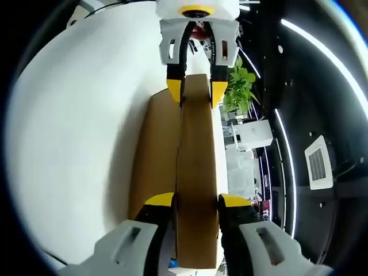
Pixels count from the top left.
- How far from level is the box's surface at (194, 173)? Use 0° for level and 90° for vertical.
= 70°.
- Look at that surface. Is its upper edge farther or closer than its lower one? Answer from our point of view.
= Farther.
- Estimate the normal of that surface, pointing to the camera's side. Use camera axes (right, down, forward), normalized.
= (-0.18, -0.49, -0.85)
